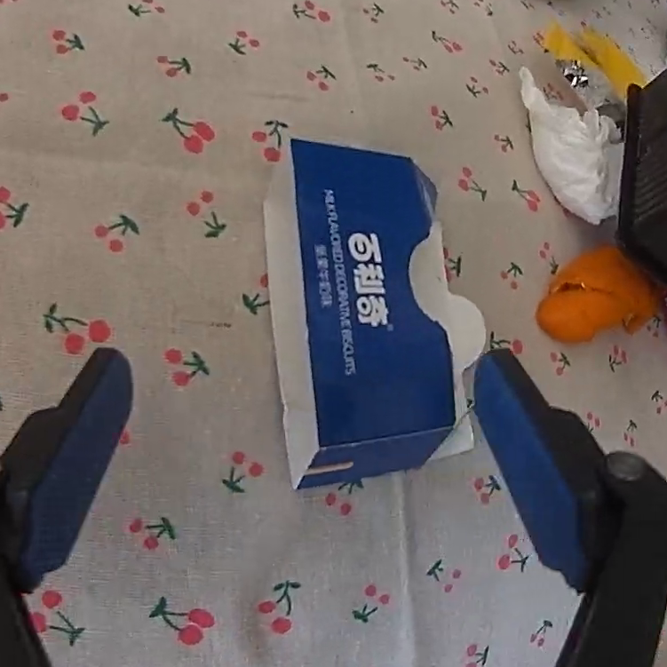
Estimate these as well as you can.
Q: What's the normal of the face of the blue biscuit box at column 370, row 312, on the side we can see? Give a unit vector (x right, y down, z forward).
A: (0.40, -0.25, -0.88)
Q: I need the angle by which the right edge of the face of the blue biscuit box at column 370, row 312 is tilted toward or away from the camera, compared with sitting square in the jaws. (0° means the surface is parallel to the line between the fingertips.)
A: Away by 20°.
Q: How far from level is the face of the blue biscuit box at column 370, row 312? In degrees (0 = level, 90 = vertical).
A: 4°.
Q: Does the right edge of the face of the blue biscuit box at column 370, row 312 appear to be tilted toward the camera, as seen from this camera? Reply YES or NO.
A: NO
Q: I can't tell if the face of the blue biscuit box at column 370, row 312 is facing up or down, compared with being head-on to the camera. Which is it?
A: Up.
